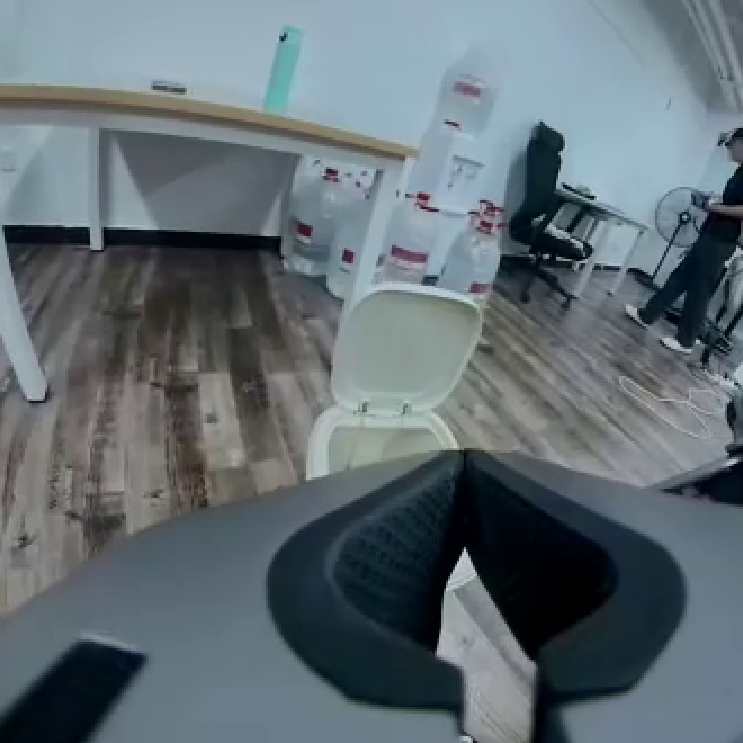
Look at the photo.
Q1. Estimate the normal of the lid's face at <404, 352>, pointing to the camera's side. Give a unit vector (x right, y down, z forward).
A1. x=0.06, y=0.72, z=-0.69

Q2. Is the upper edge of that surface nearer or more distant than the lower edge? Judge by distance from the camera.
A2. nearer

